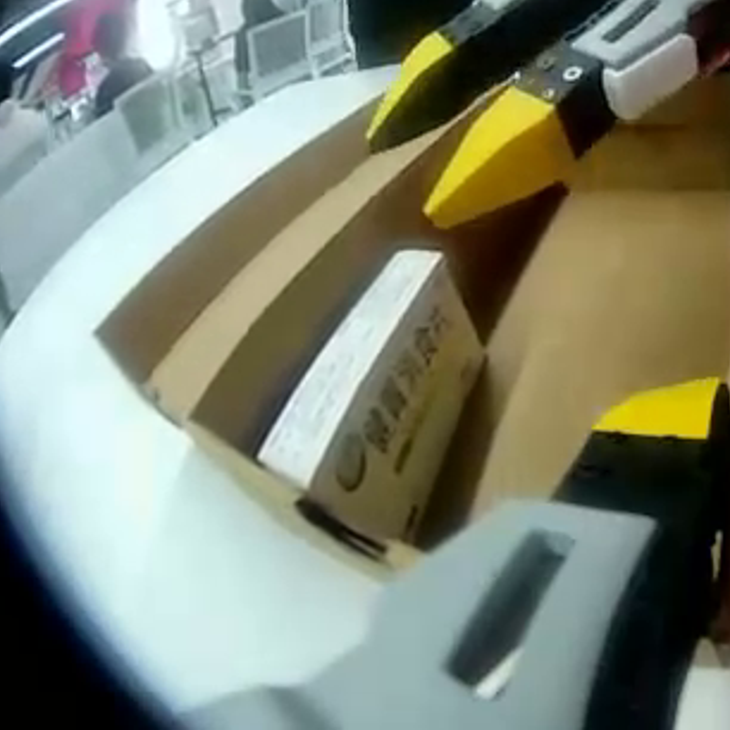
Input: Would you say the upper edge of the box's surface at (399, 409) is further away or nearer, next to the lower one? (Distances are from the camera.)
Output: Nearer
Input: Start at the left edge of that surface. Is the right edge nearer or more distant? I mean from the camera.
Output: More distant
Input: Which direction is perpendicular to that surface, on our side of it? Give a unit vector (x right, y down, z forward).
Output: [0.75, 0.13, -0.64]
